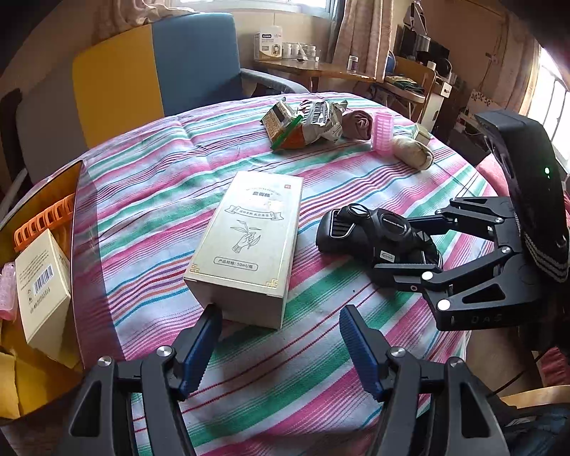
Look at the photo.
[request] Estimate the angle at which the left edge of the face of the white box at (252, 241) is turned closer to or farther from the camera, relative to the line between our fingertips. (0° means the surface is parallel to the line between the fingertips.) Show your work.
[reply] Normal (right, down, forward): (0.07, -0.68, -0.73)
Line between the fingertips: (1.00, 0.01, 0.03)
Result: 2 degrees closer
